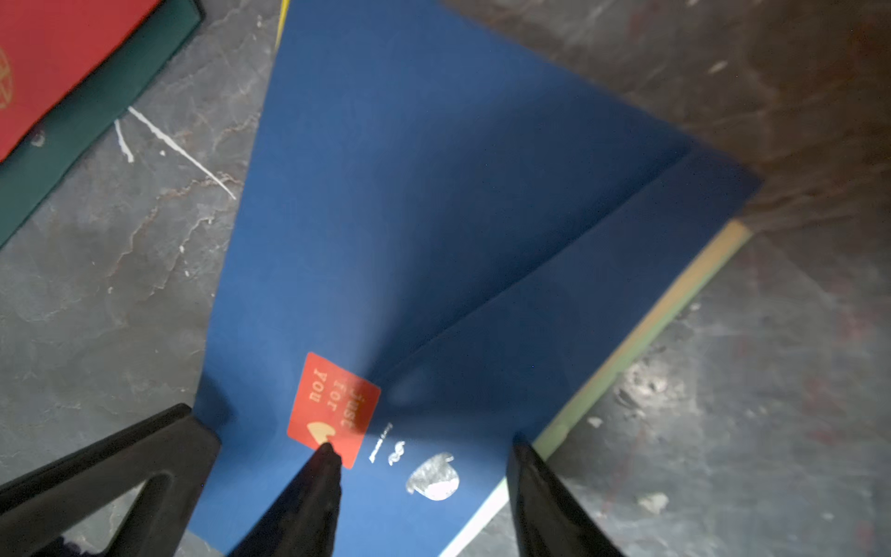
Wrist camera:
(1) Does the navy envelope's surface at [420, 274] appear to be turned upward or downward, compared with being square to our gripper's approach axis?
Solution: Up.
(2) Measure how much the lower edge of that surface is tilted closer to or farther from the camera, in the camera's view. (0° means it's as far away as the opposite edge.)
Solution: 14 degrees farther.
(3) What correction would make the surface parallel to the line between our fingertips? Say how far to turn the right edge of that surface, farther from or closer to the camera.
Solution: Turn it 20 degrees farther from the camera.
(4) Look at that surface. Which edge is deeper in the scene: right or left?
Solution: Left.
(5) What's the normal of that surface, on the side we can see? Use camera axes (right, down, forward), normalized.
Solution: x=-0.30, y=0.23, z=-0.92
